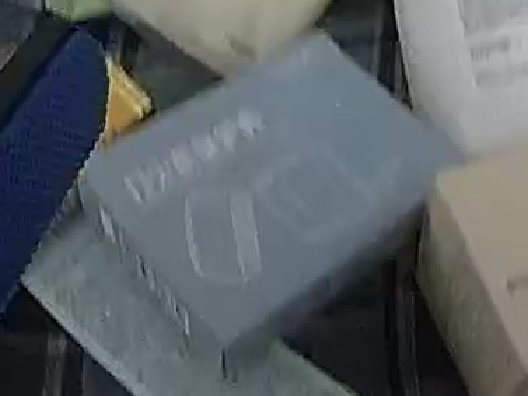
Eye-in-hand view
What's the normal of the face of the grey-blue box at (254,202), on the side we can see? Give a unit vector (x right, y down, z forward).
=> x=0.04, y=-0.48, z=-0.88
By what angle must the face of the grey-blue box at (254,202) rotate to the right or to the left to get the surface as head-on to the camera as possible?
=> Turn it to the left by 2°
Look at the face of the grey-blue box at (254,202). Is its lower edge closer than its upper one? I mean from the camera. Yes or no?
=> Yes
